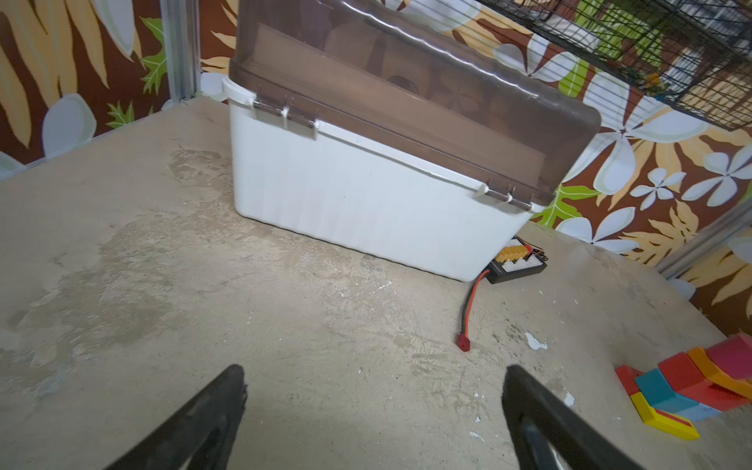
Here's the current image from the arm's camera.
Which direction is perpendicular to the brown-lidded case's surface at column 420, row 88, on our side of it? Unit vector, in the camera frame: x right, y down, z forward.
x=-0.01, y=0.54, z=-0.84

